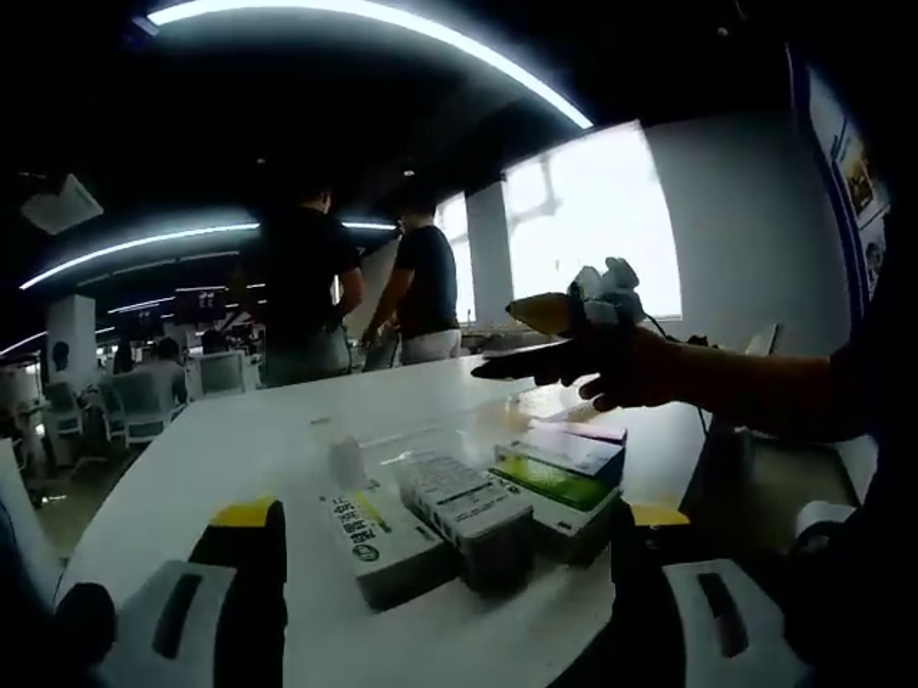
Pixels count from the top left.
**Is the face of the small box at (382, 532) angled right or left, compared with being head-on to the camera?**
left

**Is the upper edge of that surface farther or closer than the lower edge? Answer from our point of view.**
farther

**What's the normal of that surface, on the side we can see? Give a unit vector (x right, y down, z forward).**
(-0.09, -0.99, -0.08)

